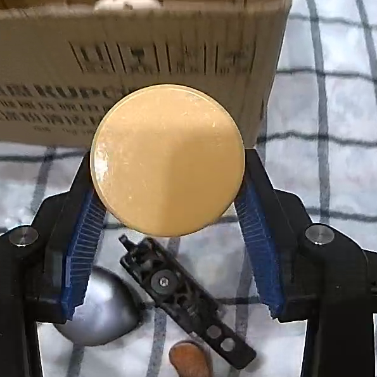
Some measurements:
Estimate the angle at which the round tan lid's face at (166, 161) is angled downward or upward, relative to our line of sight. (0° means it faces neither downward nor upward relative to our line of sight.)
1° downward
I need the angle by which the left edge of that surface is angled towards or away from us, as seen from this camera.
2° towards us
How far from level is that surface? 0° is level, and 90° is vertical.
23°
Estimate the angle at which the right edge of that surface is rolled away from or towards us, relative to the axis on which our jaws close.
2° away from us
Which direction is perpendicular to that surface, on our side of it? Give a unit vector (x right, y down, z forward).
x=0.09, y=0.09, z=-0.99
